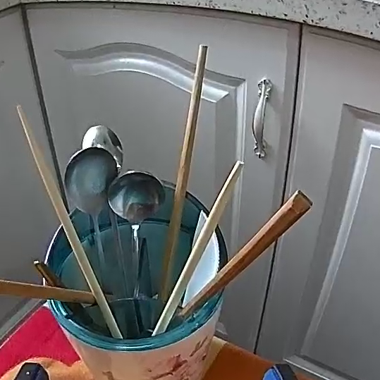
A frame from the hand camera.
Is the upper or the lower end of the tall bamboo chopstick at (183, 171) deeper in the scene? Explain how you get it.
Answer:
Ends: upper (204, 45); lower (161, 298)
Axis, lower to upper (right, down, forward): [0.17, -0.97, -0.19]
Result: The lower end.
